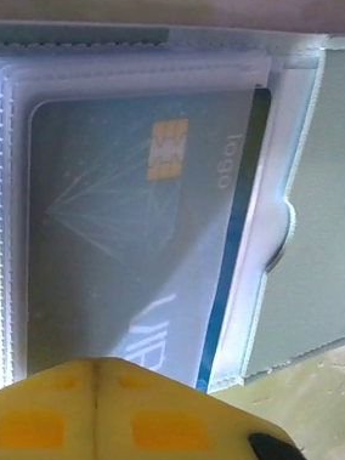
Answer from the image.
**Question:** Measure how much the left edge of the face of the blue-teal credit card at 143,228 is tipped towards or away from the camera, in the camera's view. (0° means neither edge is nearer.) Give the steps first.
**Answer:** Normal (right, down, forward): [0.65, 0.40, -0.65]
Result: 41 deg towards

